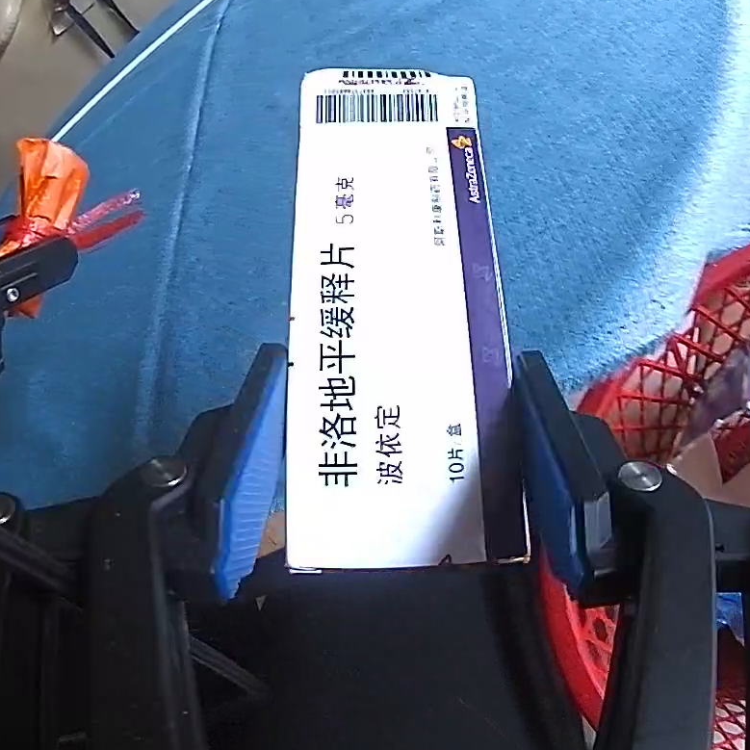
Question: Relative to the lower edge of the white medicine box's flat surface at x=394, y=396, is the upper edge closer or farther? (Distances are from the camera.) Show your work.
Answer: Normal (right, down, forward): (-0.02, -0.30, -0.95)
Result: Farther.

